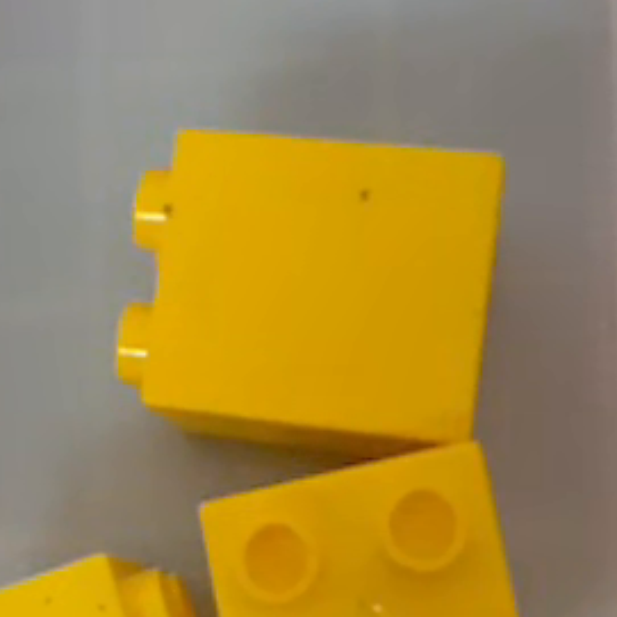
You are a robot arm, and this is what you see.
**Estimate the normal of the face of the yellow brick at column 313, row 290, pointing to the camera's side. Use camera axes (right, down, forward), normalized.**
(-0.08, -0.18, -0.98)

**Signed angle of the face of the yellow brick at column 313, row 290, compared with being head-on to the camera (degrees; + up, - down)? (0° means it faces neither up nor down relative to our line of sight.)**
11

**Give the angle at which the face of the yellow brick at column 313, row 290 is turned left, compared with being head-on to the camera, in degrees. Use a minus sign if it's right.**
5

